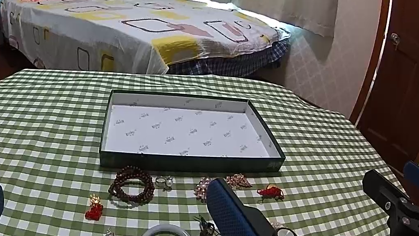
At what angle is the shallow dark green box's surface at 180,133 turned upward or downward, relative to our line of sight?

54 degrees up

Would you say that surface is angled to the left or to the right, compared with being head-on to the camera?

right

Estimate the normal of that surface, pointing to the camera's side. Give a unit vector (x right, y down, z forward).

[0.22, -0.83, -0.51]

